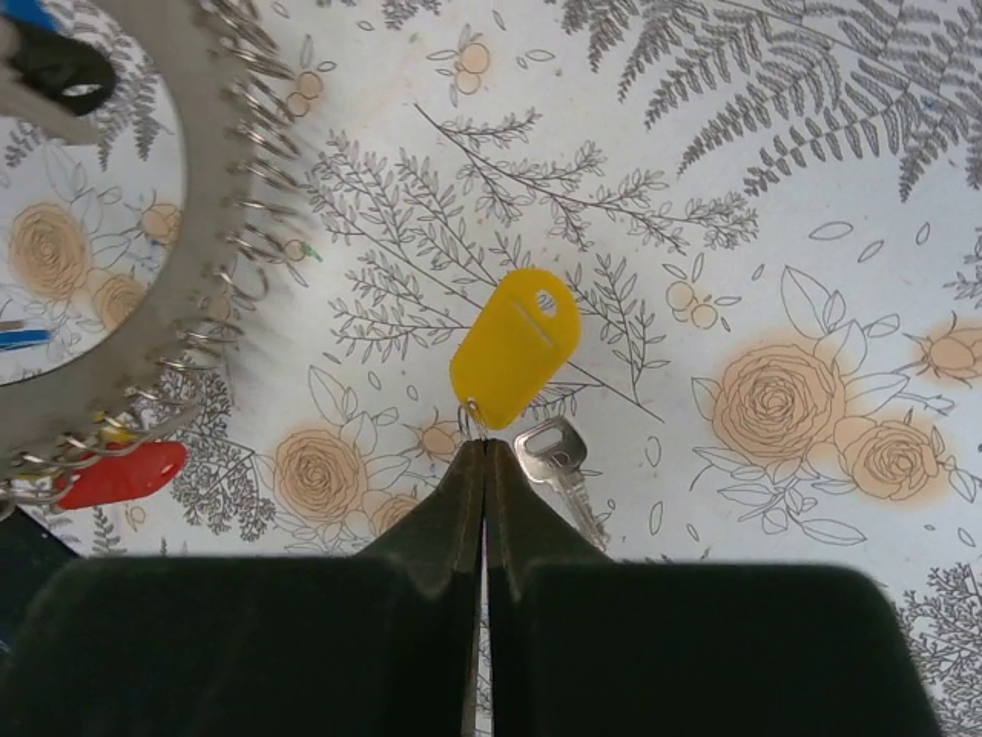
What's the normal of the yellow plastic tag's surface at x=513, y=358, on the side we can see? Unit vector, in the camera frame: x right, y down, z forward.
(-0.62, 0.38, -0.69)
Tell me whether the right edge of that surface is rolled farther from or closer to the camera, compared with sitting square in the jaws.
closer
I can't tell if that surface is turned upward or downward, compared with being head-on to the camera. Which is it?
down
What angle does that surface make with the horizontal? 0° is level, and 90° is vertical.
32°
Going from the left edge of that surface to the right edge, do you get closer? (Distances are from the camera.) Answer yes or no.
yes
